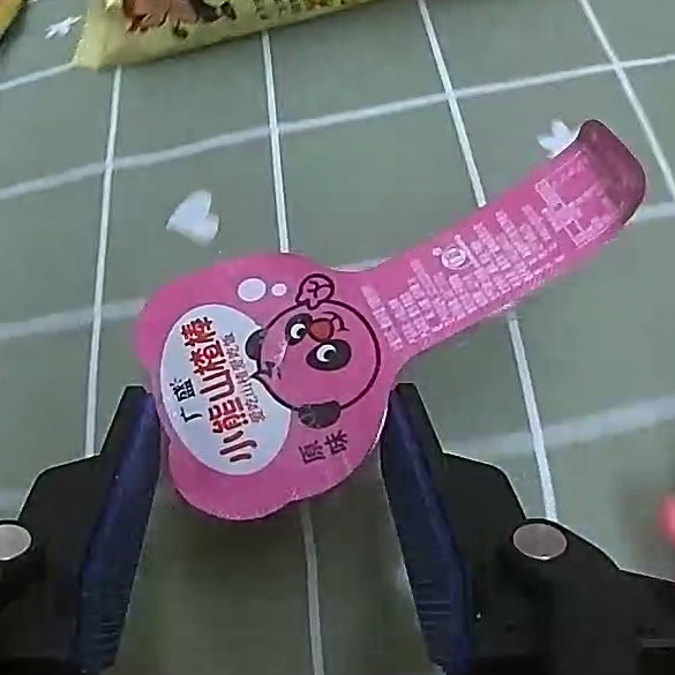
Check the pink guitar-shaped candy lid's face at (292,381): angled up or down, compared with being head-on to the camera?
up
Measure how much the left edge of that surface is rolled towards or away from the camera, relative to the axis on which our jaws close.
away by 3°
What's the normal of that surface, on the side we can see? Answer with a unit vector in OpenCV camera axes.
[0.04, -0.28, -0.96]
